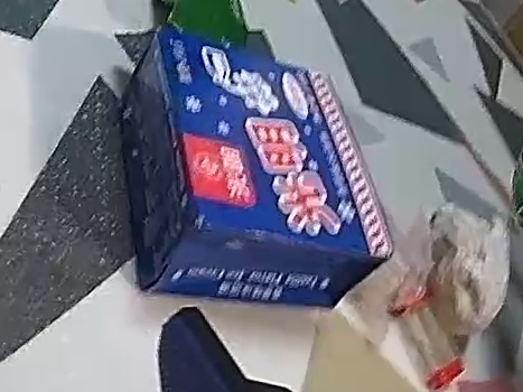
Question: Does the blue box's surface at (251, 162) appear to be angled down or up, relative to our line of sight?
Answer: Up.

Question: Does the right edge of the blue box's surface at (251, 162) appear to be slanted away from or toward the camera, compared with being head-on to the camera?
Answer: Away.

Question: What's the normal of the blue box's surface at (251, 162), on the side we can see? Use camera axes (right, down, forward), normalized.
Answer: (0.54, -0.56, -0.63)

